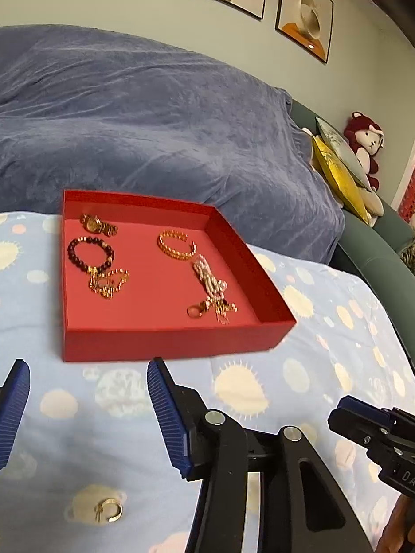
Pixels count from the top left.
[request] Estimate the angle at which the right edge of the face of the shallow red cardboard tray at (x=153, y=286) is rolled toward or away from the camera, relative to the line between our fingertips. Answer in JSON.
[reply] {"direction": "away", "degrees": 5}
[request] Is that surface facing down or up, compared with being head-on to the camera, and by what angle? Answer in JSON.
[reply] {"direction": "up", "degrees": 47}
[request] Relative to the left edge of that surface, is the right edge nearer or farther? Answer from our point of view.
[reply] Farther
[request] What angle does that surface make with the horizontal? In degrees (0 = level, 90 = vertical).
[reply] 1°
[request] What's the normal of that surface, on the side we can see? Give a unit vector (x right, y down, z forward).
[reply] x=0.39, y=-0.73, z=-0.57
